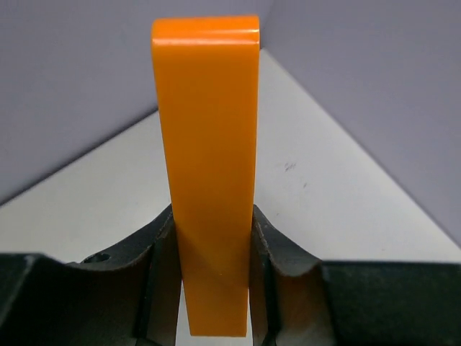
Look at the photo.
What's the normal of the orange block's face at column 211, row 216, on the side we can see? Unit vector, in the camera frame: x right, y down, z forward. [0.00, 0.53, -0.85]
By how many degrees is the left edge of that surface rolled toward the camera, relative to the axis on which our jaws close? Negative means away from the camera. 1
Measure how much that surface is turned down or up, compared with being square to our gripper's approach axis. Up by 18 deg
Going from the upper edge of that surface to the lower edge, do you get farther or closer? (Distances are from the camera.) Farther
